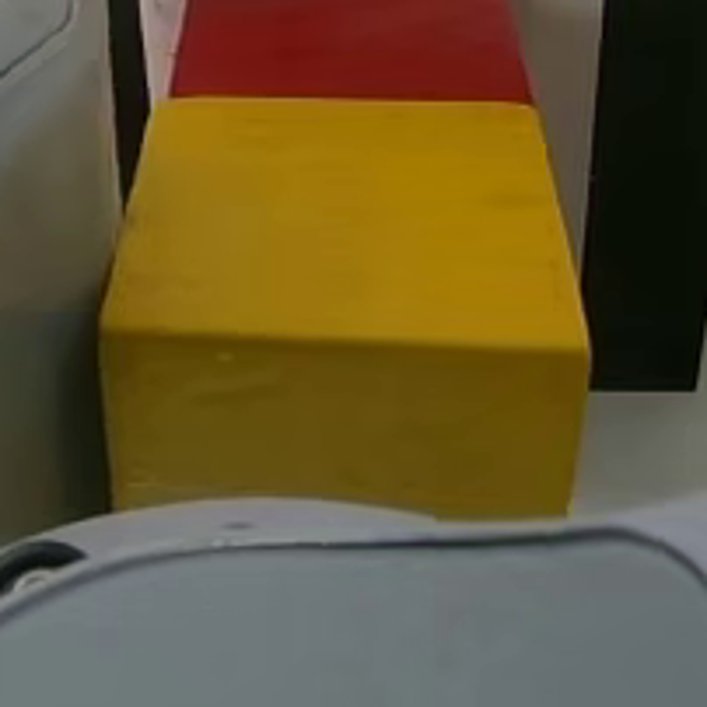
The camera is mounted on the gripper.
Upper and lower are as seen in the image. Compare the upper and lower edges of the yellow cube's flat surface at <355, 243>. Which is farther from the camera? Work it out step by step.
Normal (right, down, forward): (0.04, -0.73, -0.68)
Result: The upper edge.
